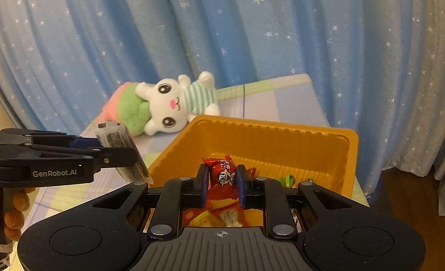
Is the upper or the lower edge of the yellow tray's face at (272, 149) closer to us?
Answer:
Upper
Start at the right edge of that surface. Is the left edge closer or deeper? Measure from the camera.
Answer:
Deeper
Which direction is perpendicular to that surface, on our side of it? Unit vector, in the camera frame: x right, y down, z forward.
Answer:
(-0.56, 0.45, -0.69)
